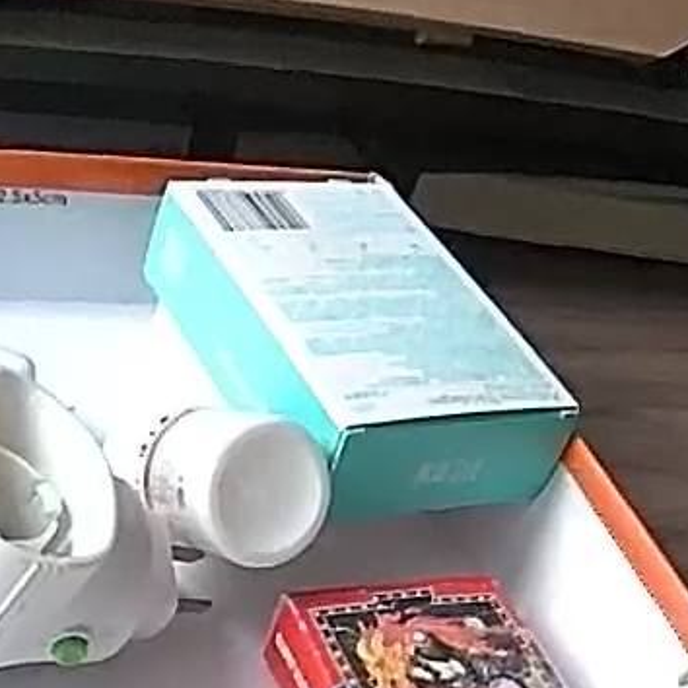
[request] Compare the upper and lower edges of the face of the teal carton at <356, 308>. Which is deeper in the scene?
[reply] upper
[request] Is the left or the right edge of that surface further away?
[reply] right
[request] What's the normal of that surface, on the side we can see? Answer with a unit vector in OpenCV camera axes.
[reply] x=0.30, y=-0.79, z=-0.53
